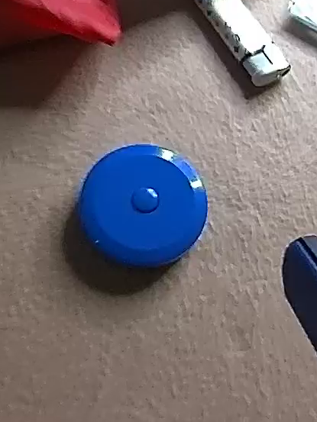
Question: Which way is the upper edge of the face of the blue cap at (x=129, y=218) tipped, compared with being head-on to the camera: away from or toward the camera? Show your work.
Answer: Normal (right, down, forward): (0.15, -0.31, -0.94)
Result: away from the camera

